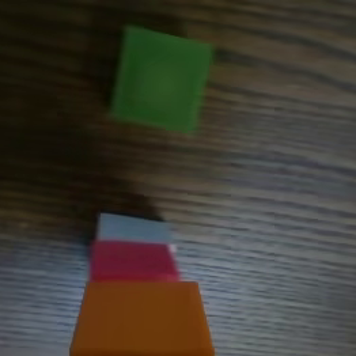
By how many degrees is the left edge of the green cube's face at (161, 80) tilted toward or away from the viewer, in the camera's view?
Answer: 7° toward
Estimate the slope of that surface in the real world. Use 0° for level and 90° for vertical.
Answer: 0°
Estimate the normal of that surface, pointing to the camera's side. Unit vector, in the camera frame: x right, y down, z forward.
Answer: x=0.16, y=0.17, z=-0.97
